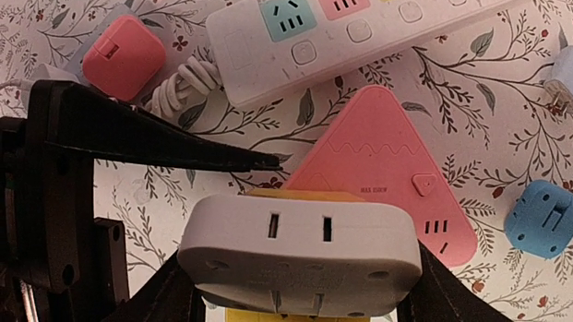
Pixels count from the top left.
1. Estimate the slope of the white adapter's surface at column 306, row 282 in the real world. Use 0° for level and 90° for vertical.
43°.
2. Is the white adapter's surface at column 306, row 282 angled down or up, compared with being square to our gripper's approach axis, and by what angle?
7° down.
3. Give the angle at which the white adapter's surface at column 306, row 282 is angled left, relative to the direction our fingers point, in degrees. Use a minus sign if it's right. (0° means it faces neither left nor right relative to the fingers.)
4
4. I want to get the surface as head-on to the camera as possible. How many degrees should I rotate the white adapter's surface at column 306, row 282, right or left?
Turn it 6° right.
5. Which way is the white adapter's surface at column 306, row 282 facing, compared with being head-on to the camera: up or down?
Down.
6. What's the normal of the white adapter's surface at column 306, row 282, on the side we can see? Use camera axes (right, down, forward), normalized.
[-0.09, 0.69, -0.72]
